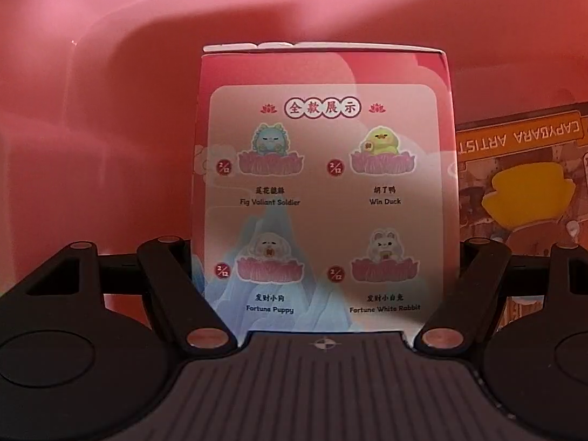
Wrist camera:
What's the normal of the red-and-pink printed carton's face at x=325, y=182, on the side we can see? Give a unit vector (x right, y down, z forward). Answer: x=-0.10, y=0.07, z=-0.99
